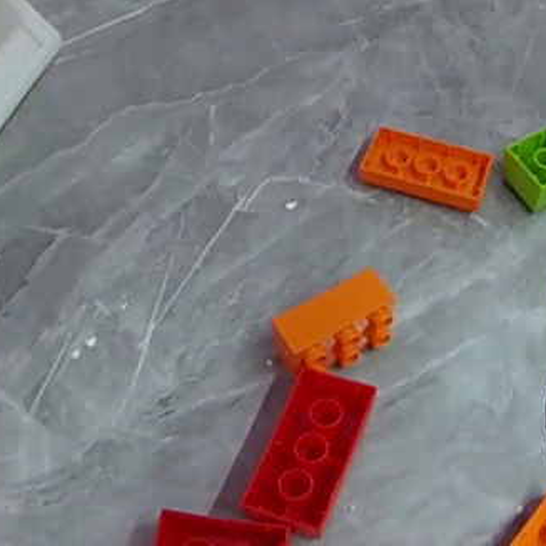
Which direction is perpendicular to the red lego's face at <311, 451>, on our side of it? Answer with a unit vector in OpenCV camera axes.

[-0.10, -0.54, -0.84]

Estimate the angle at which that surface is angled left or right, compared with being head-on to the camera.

Left by 3°

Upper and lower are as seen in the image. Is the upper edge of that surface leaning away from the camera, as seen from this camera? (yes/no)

Yes

